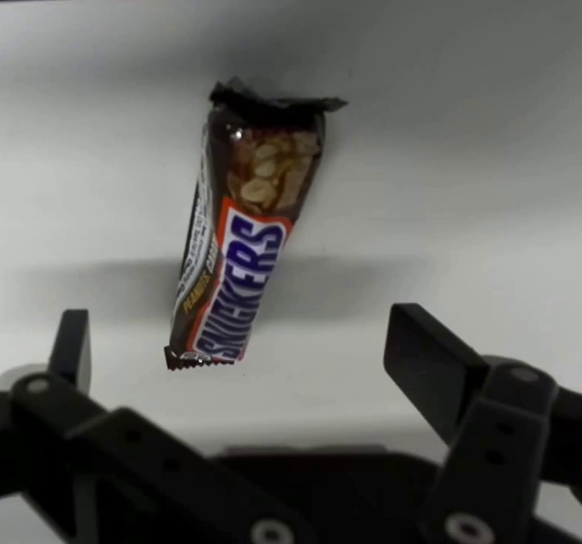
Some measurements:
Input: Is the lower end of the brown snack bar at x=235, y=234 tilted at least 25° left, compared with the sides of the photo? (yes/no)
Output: No
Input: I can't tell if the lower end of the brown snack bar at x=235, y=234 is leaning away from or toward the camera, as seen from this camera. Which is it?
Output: Away
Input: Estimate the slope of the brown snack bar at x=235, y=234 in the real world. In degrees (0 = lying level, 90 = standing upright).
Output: 0°
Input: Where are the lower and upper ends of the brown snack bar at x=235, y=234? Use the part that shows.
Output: x=194, y=376 and x=279, y=85
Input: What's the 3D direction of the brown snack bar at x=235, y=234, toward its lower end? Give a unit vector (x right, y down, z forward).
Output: [-0.28, 0.68, 0.68]
